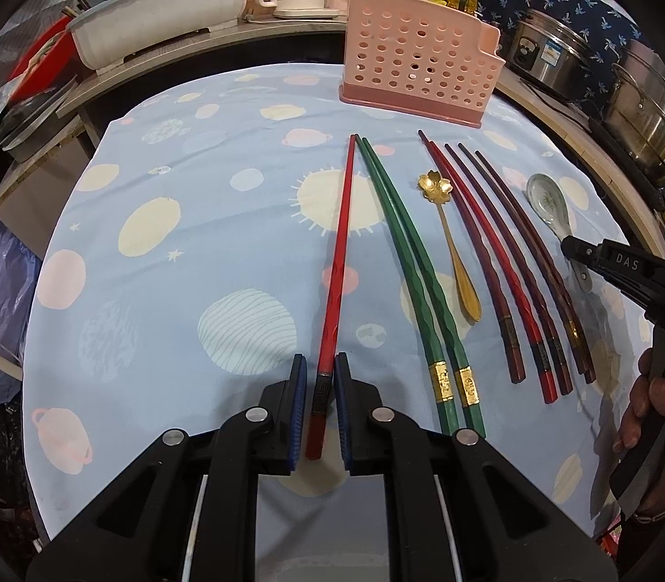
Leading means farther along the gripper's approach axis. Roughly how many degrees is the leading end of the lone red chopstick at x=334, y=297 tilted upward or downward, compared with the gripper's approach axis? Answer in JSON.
{"direction": "up", "degrees": 46}
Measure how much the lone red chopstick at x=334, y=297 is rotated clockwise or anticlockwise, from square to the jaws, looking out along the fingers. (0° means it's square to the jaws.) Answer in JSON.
{"direction": "clockwise", "degrees": 11}
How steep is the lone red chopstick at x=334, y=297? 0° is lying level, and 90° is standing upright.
1°.
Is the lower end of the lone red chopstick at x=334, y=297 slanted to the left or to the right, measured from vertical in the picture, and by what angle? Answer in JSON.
{"direction": "left", "degrees": 7}
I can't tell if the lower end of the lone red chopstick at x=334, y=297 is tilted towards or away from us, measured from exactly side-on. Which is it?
Towards.
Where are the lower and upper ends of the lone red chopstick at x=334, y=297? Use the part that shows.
x=312, y=460 and x=353, y=134
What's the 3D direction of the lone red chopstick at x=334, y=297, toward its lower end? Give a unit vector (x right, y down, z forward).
(-0.11, 0.87, -0.48)
